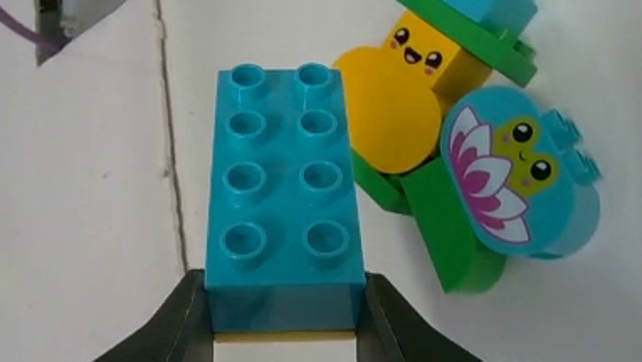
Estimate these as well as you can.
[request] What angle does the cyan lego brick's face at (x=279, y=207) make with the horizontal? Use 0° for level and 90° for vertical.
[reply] 44 deg
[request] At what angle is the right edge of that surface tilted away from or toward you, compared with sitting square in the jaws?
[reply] 2 deg toward
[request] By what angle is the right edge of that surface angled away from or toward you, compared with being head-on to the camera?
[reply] 3 deg toward
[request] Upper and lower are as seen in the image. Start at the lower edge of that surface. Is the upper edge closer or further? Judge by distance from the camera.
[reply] further
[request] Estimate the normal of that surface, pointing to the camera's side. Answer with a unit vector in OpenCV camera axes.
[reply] x=0.00, y=-0.62, z=-0.78
